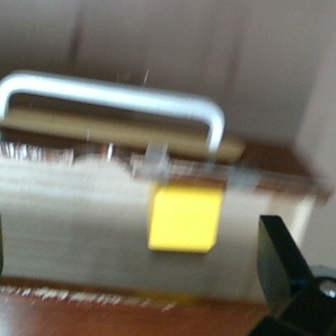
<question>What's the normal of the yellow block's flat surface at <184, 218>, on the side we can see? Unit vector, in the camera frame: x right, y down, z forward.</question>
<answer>(0.10, 0.57, -0.81)</answer>
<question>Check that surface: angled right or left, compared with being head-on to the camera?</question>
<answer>Right</answer>
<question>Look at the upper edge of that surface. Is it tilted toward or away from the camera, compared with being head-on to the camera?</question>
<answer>Toward</answer>
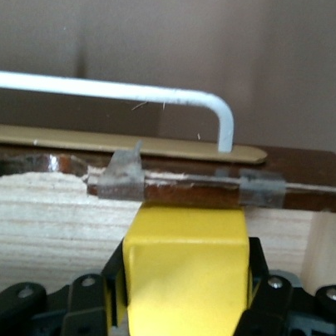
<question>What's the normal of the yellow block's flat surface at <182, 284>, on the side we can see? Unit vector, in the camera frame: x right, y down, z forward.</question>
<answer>(-0.11, 0.30, -0.95)</answer>
